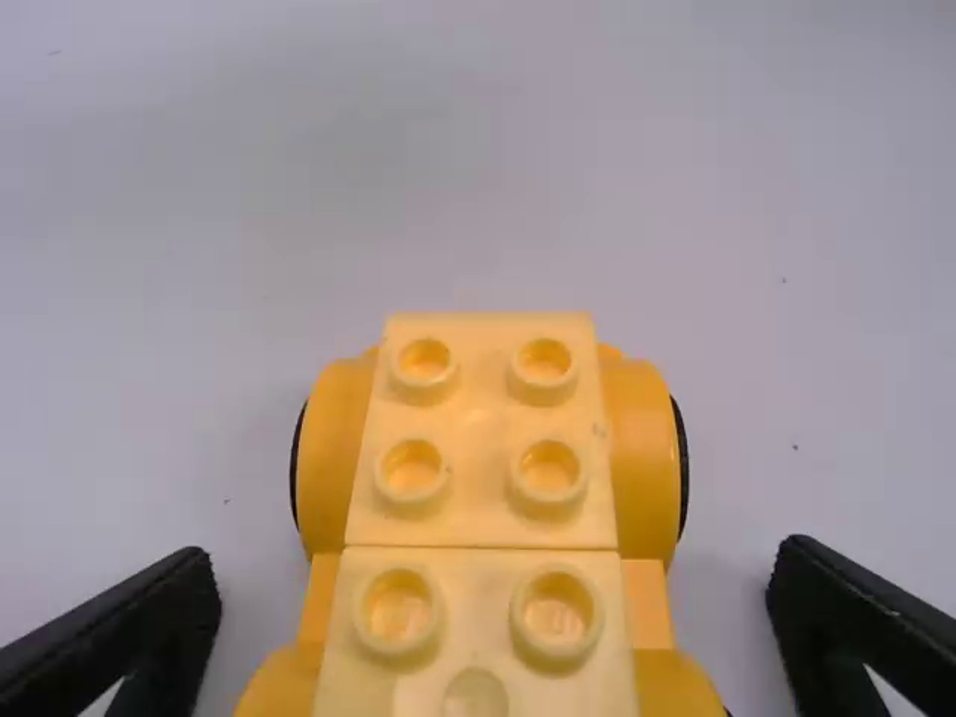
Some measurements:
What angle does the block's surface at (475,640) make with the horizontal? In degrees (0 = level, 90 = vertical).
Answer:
4 deg
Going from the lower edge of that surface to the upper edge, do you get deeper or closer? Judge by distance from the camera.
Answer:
deeper
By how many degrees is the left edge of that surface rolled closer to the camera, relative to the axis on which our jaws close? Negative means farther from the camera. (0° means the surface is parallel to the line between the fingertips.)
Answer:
-2
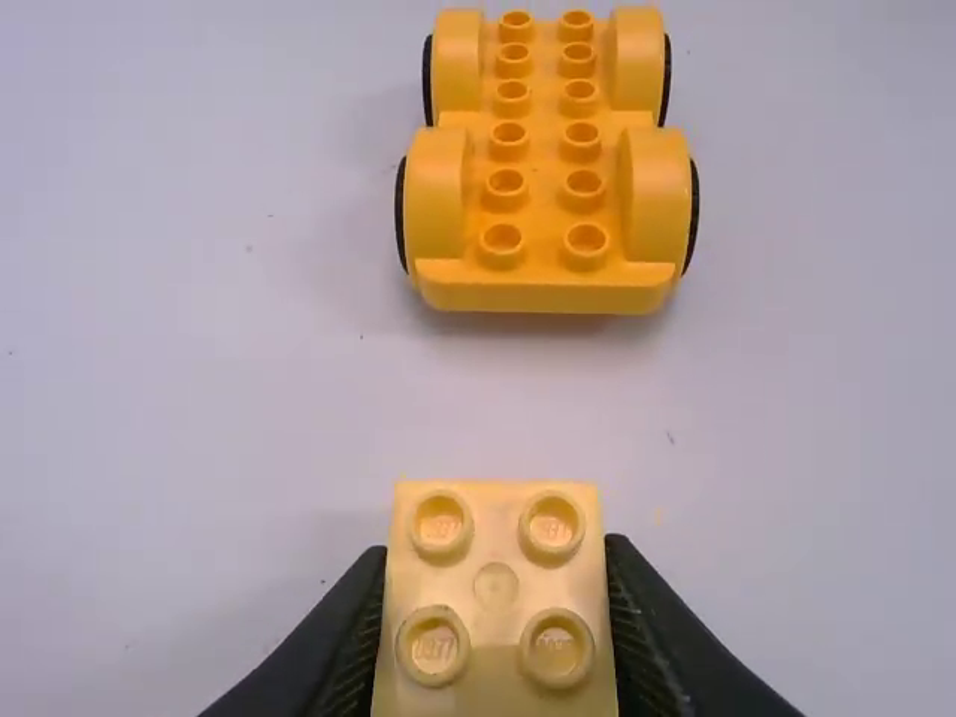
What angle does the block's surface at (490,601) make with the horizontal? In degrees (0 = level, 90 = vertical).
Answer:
0 deg
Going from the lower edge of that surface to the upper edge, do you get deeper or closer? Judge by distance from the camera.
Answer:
deeper
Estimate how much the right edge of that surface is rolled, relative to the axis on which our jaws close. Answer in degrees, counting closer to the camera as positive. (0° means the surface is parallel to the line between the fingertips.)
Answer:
2
